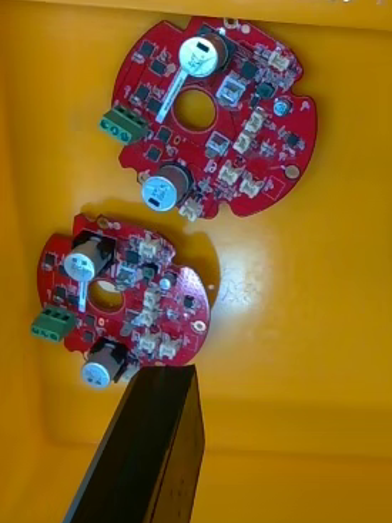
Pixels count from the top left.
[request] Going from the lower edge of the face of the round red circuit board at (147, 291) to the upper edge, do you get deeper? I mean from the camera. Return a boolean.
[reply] false
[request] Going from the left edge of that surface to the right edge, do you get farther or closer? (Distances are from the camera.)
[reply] closer
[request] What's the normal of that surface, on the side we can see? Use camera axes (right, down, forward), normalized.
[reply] [-0.36, 0.53, -0.77]
